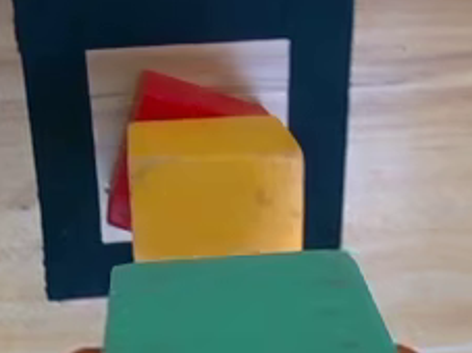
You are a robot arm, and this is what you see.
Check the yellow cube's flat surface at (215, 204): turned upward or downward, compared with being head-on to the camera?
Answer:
Downward
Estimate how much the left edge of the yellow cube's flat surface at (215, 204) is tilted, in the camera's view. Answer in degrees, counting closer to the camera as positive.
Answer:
3
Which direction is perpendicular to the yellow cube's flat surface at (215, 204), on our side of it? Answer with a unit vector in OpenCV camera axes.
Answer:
x=0.08, y=0.24, z=-0.97
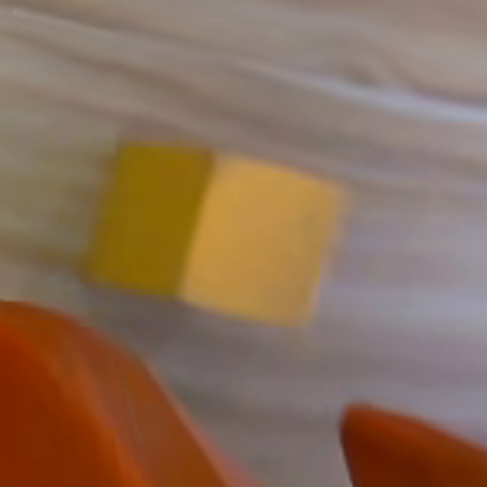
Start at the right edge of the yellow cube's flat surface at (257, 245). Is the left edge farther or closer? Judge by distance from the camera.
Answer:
Closer
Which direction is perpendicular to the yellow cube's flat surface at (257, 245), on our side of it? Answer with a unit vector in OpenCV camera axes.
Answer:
x=0.64, y=0.13, z=-0.76
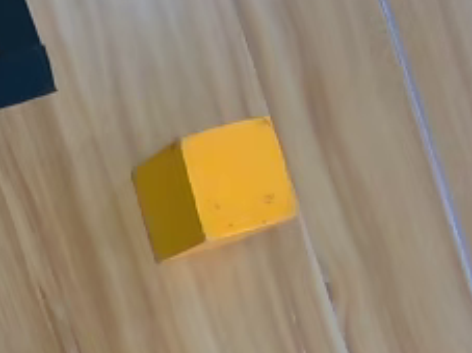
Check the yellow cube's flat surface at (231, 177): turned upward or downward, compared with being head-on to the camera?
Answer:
Upward
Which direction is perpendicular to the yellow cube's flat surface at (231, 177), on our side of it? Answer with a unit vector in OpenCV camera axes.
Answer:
x=0.51, y=-0.27, z=-0.81
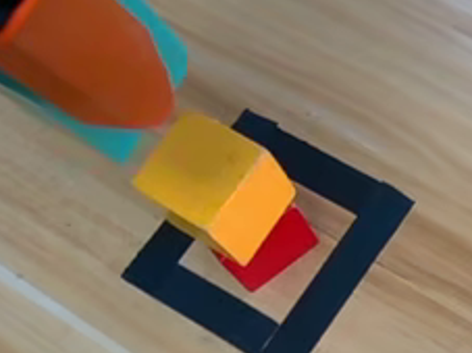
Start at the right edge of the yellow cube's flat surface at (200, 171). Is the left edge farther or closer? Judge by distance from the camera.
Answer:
Farther
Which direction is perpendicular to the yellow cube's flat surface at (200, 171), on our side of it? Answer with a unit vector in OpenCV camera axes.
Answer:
x=-0.34, y=-0.46, z=-0.82
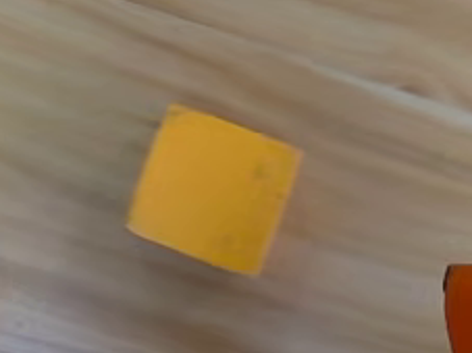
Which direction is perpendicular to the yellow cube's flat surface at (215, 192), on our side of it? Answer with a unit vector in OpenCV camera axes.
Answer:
x=0.07, y=-0.02, z=-1.00
